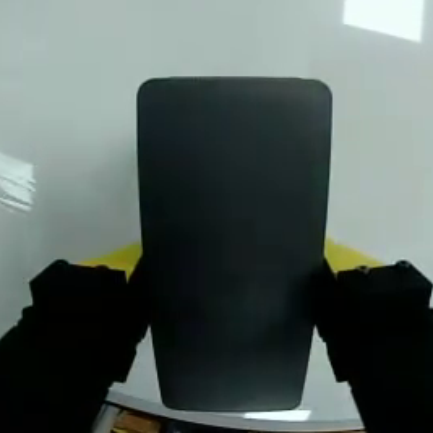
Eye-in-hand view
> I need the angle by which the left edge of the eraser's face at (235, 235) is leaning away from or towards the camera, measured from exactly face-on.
3° towards
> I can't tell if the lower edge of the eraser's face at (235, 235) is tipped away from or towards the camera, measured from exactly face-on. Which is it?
Away
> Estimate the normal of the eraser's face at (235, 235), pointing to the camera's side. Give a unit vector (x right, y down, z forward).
(-0.01, 0.29, -0.96)
